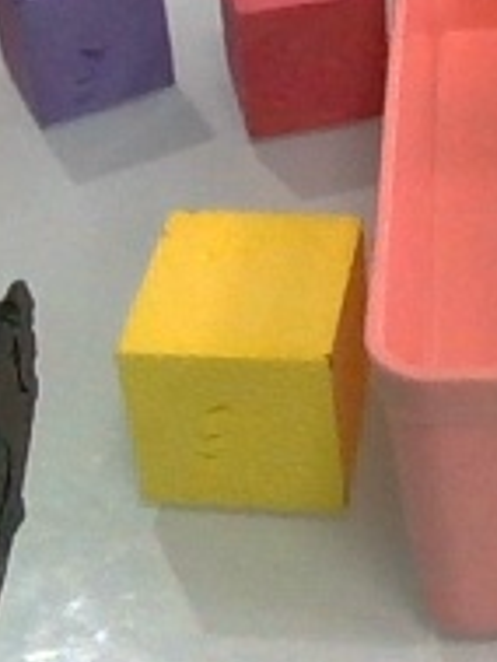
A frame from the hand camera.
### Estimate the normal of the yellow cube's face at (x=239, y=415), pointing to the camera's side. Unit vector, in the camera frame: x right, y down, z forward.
(-0.23, 0.69, -0.69)

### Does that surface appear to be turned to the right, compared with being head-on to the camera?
No.

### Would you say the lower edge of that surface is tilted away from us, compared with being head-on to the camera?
Yes.

